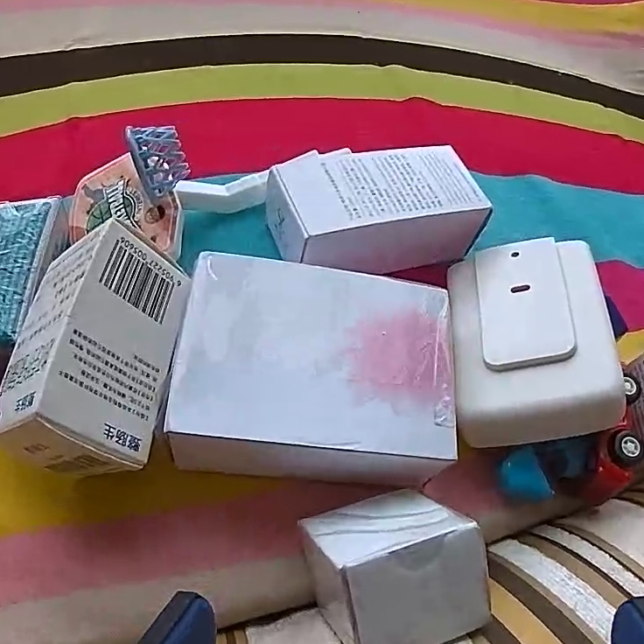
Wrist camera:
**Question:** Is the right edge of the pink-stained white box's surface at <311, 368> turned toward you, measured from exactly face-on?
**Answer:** no

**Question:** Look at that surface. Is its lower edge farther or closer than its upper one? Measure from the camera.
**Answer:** closer

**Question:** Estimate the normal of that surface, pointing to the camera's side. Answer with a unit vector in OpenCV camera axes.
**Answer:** x=0.17, y=-0.53, z=-0.83

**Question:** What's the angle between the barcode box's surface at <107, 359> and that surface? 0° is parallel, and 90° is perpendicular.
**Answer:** 45°

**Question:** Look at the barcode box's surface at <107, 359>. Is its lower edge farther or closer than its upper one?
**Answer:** closer

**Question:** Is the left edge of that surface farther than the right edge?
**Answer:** no

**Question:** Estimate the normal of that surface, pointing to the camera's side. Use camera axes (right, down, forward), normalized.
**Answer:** x=0.81, y=-0.23, z=-0.54

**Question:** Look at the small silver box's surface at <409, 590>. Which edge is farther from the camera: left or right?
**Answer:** the right edge

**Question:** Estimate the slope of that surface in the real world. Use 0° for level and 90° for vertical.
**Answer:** 30°

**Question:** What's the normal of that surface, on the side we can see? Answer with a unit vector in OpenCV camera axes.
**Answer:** x=0.26, y=-0.05, z=-0.97

